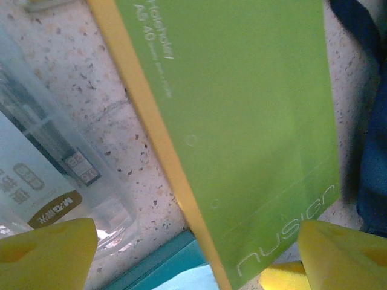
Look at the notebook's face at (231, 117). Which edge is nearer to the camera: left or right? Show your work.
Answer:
Normal (right, down, forward): x=0.47, y=0.20, z=-0.86
Result: the left edge
